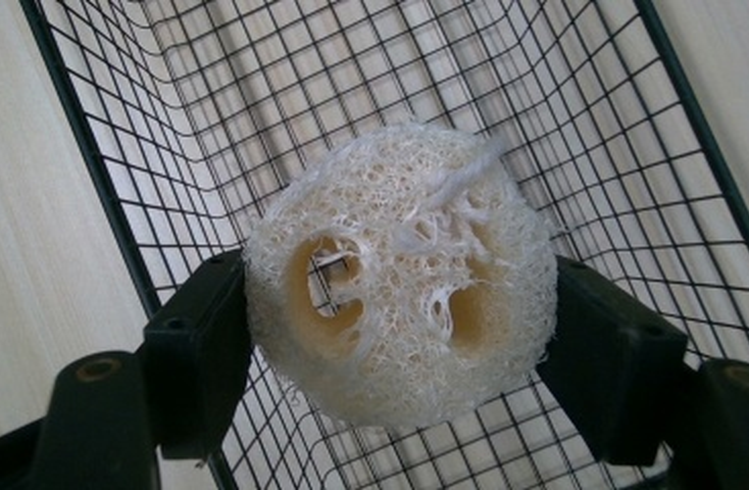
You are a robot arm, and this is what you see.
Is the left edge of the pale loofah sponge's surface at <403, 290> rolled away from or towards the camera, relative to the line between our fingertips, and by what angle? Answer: Away from the camera by 3°
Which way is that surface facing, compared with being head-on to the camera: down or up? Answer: Down
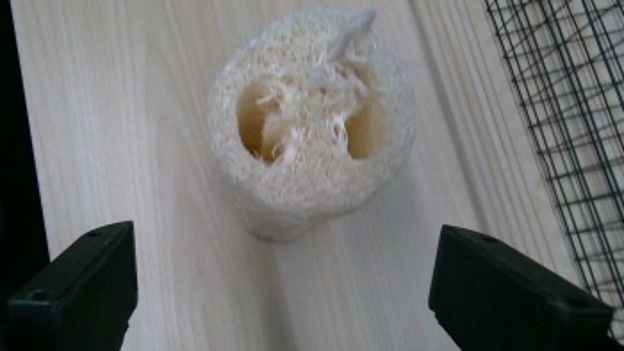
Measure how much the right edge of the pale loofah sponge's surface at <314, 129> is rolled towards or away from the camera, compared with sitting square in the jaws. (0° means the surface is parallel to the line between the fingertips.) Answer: Towards the camera by 3°
